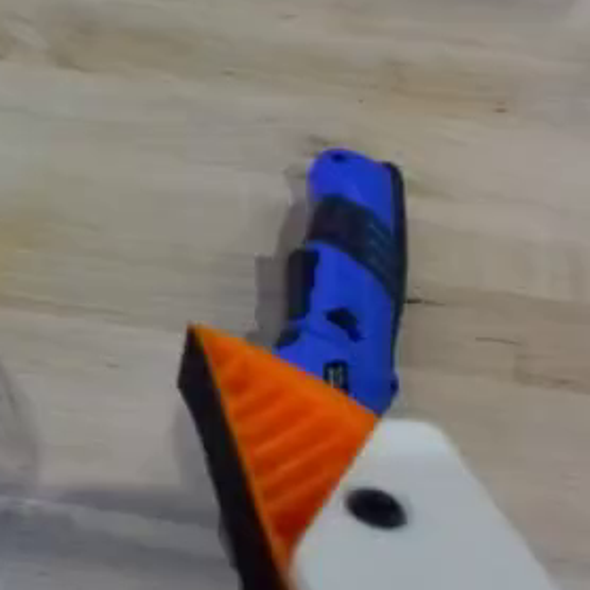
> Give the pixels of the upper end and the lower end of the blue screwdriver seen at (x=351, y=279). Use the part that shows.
(x=362, y=148) and (x=340, y=409)
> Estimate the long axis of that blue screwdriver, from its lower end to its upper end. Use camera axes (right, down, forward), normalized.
(0.10, -0.93, 0.36)
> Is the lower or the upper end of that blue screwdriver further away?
the upper end
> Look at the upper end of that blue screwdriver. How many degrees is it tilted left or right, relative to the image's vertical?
right by 5°
